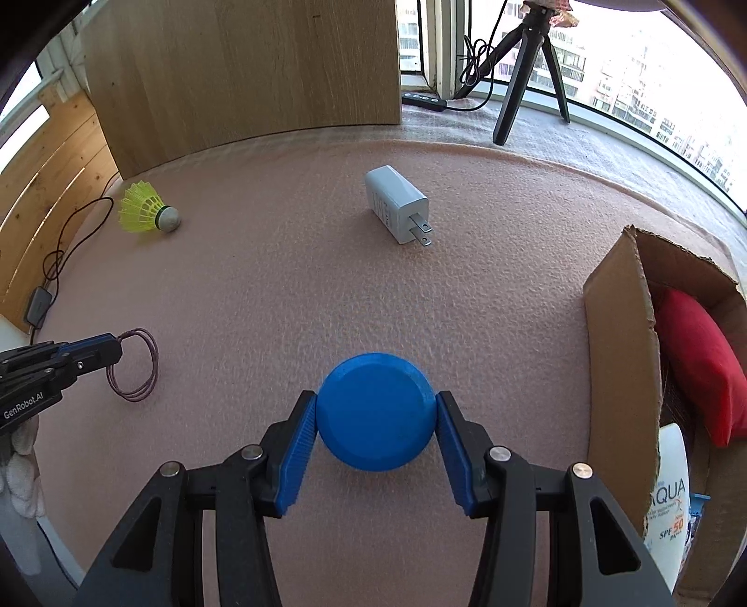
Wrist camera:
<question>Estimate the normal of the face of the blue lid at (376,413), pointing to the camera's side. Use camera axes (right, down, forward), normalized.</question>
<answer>(-0.05, -0.35, -0.93)</answer>
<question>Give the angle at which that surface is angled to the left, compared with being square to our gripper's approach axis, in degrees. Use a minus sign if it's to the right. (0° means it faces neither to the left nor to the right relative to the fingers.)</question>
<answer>3</answer>
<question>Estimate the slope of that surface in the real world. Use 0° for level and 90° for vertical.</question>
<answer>9°</answer>
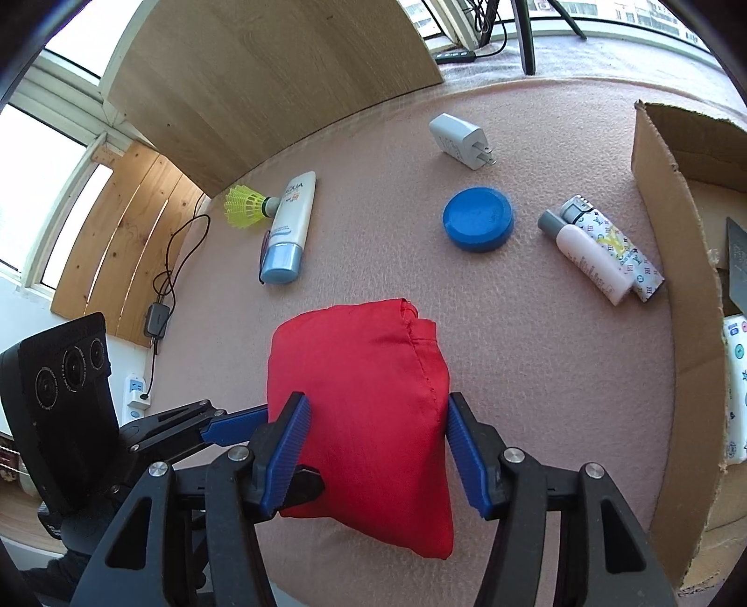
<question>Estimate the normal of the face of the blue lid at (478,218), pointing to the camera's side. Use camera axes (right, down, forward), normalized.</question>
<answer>(-0.52, -0.32, -0.79)</answer>
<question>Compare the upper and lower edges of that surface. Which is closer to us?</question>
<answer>the lower edge</answer>
